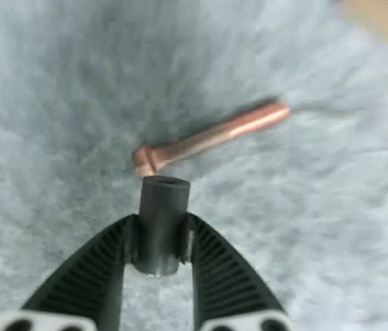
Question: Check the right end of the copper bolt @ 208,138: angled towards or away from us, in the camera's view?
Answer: Away.

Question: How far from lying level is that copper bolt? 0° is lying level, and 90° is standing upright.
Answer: 6°.

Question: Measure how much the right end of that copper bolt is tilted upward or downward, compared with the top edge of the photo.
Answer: 22° up.

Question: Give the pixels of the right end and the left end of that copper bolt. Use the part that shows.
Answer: 288,105 and 133,168

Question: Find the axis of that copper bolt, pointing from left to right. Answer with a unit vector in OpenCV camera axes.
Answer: (0.92, -0.37, 0.09)

